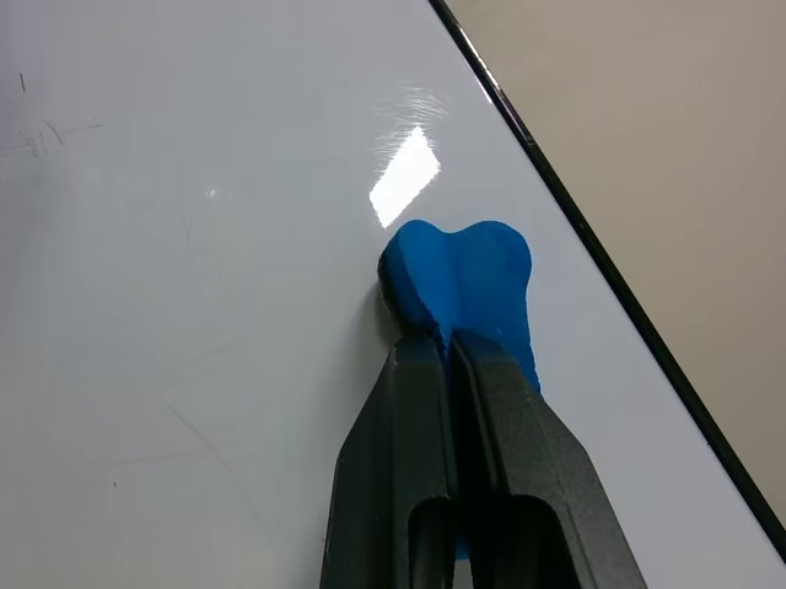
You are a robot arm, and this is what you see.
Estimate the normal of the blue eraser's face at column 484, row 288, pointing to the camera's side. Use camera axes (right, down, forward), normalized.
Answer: x=0.21, y=-0.37, z=-0.91
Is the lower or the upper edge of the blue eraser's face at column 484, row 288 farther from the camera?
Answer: the upper edge
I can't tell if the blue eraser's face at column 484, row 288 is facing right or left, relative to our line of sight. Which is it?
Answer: right
